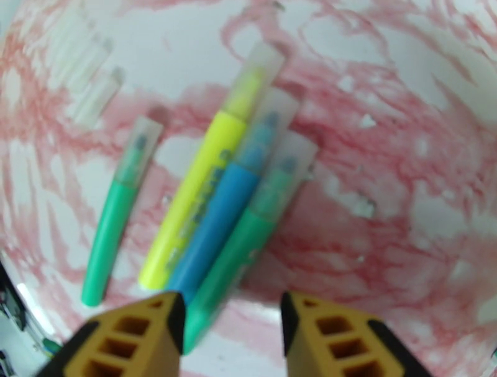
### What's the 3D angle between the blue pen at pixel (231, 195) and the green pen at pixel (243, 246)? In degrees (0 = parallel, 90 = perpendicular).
0°.

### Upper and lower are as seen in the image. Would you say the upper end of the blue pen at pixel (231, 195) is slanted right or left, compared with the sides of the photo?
Right.

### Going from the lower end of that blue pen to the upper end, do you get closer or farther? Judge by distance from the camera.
Closer.

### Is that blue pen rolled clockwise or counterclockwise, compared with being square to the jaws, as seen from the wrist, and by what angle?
30° clockwise.

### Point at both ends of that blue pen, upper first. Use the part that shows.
(286, 92) and (176, 297)

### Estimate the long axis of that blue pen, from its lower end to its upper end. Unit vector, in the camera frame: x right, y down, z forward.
(0.47, -0.88, -0.11)

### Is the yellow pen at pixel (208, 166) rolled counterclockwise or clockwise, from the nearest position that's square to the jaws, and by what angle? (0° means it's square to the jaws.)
30° clockwise.

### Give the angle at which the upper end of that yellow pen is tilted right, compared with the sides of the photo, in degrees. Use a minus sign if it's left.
27

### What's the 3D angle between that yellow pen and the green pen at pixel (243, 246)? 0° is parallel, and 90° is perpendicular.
0°.

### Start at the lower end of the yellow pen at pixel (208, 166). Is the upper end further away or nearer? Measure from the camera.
Nearer.

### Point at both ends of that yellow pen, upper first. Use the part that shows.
(272, 46) and (148, 289)

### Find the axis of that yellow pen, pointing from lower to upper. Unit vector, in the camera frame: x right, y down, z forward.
(0.47, -0.88, -0.11)

